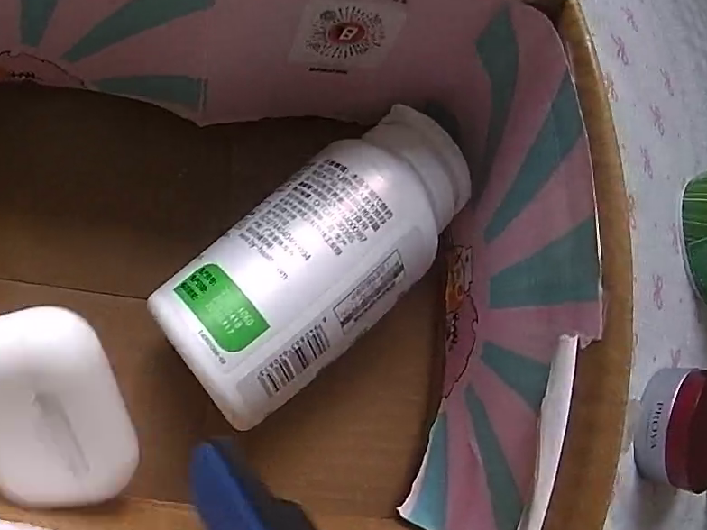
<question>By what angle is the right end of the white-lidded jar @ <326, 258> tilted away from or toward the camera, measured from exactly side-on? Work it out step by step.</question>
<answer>Ends: right <445, 131>; left <194, 376>
Axis, left to right (right, down, forward): [0.67, -0.63, 0.40]
Result: away by 24°</answer>
